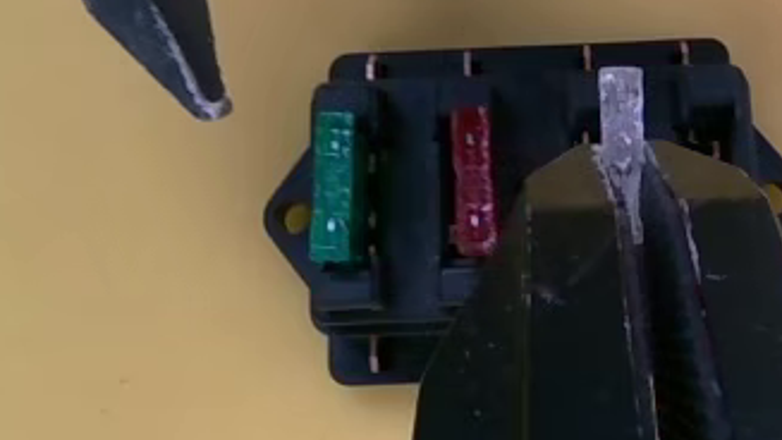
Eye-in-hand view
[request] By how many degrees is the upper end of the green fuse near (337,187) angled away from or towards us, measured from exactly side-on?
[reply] 8° away
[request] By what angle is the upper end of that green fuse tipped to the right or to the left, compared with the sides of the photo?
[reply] 1° left
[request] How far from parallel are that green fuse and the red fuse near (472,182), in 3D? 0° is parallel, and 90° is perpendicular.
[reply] 1°
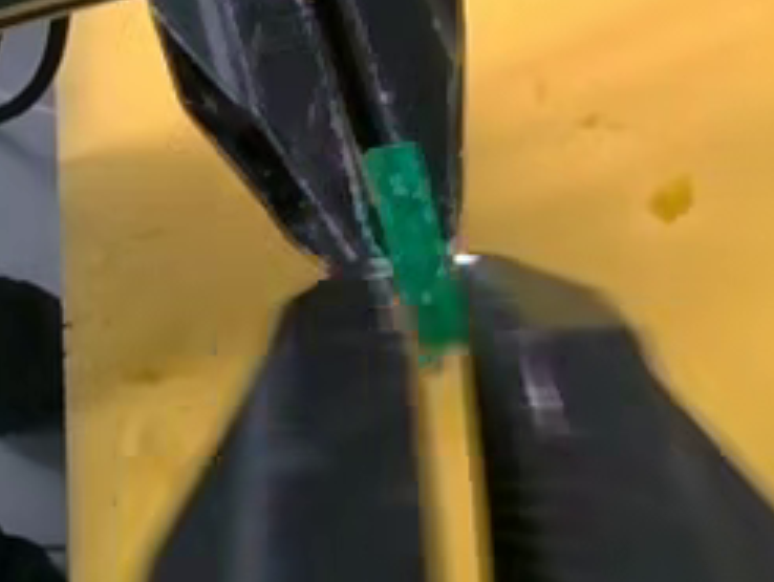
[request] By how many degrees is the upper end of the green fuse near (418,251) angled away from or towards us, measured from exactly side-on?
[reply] 39° away
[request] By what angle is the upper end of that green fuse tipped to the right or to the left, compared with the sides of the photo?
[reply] 16° left
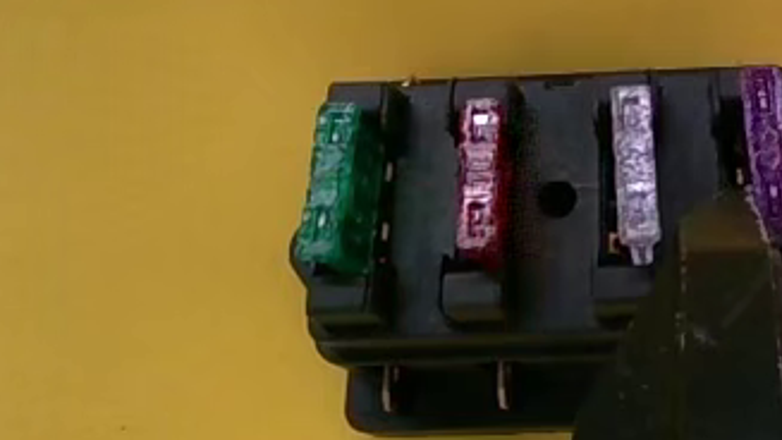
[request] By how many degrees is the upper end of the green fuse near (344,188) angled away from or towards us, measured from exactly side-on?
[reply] 25° away
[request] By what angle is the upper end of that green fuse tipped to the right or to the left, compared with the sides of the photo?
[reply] 8° right
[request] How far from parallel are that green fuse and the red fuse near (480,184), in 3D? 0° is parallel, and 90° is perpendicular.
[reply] 6°
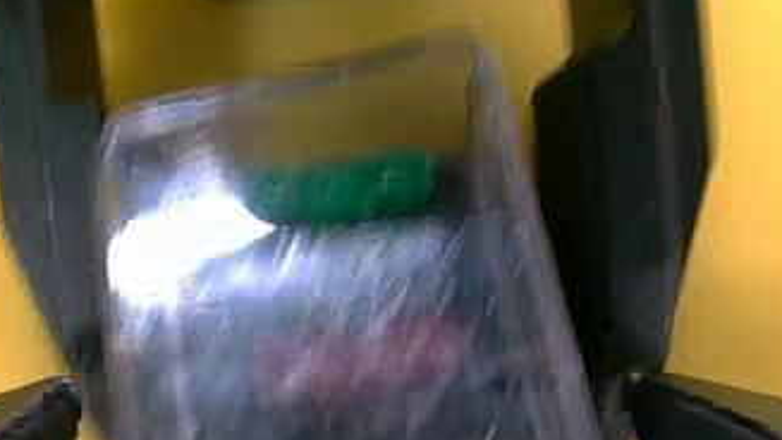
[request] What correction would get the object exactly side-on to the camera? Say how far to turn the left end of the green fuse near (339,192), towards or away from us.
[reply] turn it 4° towards us
